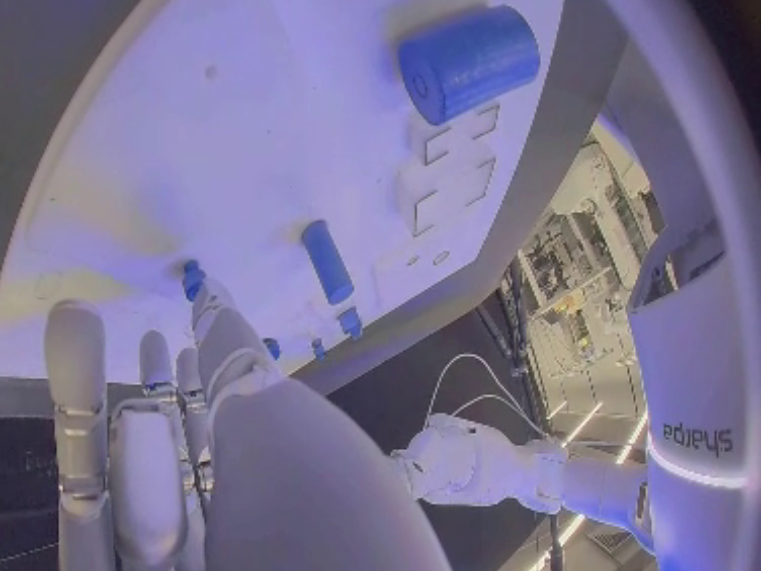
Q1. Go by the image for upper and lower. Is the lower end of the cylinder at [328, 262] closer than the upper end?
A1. yes

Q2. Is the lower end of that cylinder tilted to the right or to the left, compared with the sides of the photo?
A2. to the right

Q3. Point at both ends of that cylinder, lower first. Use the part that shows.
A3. [344, 299] and [310, 224]

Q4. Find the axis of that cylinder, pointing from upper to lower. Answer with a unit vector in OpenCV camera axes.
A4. x=0.46, y=0.81, z=-0.36

